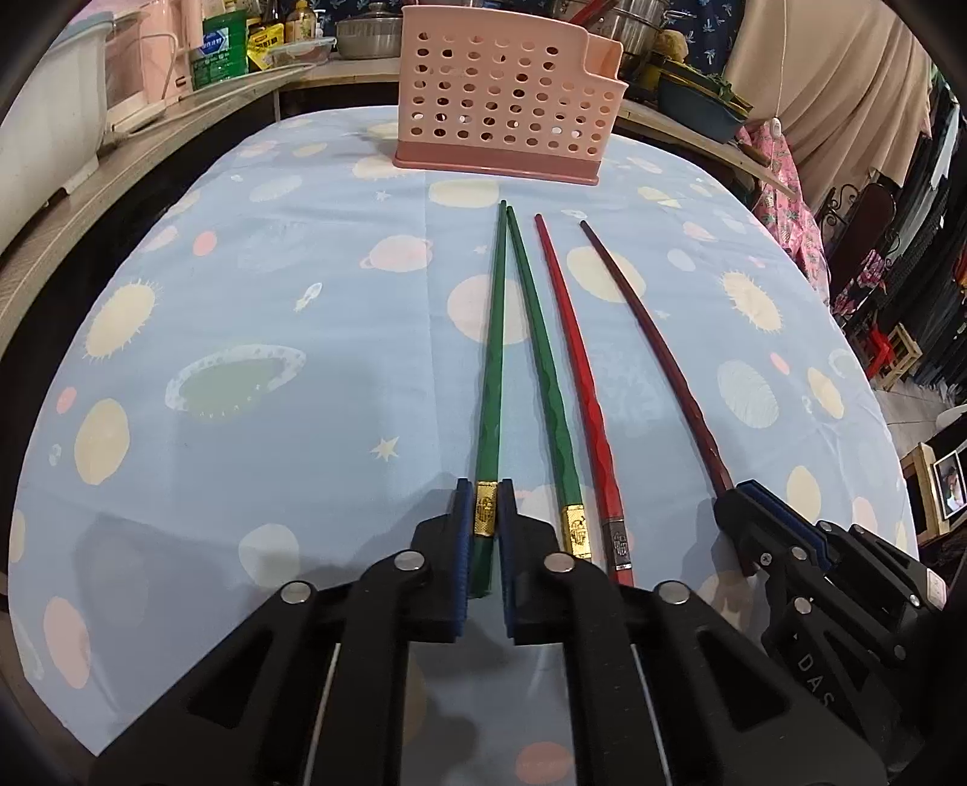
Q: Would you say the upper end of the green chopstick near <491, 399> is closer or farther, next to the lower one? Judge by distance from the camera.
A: Farther.
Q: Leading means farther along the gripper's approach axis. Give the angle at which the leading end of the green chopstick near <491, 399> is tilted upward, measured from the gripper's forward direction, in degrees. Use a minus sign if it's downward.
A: 41
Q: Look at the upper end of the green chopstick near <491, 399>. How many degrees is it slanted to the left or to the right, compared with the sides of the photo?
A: 4 degrees to the right.
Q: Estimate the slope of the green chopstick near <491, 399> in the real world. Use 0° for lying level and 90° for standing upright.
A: 0 degrees.
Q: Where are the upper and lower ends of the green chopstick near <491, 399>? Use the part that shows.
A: <503, 200> and <478, 597>
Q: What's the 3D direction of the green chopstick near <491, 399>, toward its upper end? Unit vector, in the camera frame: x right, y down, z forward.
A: x=0.06, y=-0.84, z=0.54
